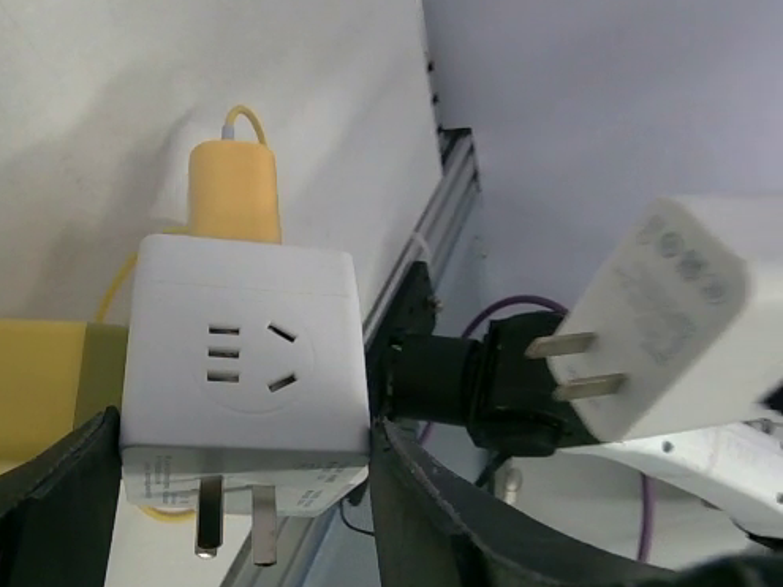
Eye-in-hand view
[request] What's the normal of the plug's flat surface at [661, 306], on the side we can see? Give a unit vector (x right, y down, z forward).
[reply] x=-0.89, y=0.04, z=-0.45
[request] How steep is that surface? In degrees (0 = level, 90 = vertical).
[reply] 48°
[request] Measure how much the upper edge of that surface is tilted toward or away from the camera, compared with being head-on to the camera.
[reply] toward by 3°
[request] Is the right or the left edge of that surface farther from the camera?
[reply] left
